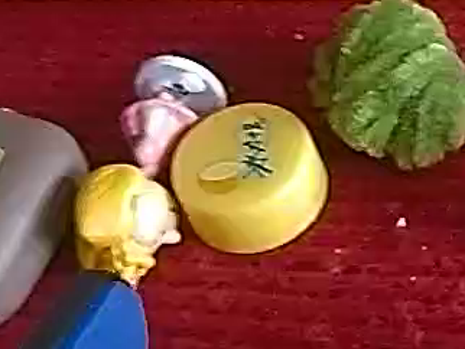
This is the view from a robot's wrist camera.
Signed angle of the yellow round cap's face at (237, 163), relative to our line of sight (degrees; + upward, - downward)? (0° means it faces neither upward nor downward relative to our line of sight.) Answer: 40
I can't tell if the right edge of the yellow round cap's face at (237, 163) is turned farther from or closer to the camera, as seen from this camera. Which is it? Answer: Closer.
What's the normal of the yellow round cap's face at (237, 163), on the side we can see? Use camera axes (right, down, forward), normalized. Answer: (-0.30, -0.60, -0.74)
